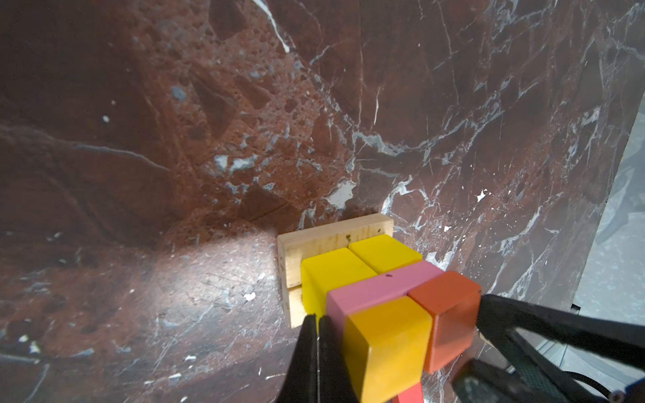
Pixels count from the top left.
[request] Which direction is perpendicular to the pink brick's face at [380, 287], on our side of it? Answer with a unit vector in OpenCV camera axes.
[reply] [-0.01, -0.96, -0.27]
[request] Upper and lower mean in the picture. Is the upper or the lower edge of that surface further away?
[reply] the upper edge
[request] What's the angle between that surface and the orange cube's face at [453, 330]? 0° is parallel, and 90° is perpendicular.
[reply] 90 degrees
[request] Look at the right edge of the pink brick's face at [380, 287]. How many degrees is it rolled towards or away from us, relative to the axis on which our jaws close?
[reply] towards us by 1 degree
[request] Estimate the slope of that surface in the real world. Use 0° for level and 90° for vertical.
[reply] 89 degrees
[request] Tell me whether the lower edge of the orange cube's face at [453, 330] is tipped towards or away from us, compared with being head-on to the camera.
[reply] away from us
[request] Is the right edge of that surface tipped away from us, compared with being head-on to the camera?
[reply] yes
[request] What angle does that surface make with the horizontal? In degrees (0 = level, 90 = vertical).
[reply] 2 degrees
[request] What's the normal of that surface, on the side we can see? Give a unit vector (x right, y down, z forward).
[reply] [0.47, 0.23, -0.85]
